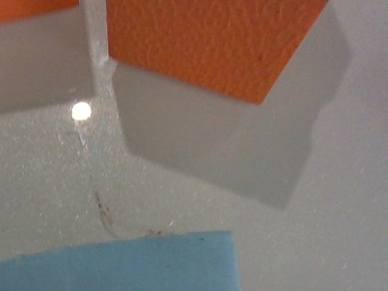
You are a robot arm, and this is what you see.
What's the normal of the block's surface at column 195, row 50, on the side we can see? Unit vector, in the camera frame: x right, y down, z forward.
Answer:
x=-0.36, y=0.75, z=-0.56
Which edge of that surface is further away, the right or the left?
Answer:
the left edge
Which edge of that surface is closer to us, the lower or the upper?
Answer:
the upper edge
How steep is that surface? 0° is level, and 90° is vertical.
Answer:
77°
